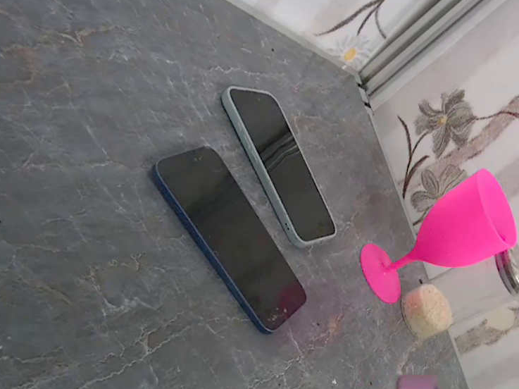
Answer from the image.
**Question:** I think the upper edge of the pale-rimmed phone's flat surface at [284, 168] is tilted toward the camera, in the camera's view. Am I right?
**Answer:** No.

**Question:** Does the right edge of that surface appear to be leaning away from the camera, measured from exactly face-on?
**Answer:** Yes.

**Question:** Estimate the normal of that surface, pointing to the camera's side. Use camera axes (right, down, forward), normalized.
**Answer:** [0.64, -0.49, -0.59]

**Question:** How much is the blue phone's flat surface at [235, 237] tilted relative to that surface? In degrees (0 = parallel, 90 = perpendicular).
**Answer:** 1 degree.

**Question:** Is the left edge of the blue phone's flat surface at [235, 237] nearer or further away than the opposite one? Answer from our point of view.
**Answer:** Nearer.

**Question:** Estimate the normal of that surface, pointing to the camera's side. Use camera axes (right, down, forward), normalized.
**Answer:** [0.63, -0.48, -0.61]

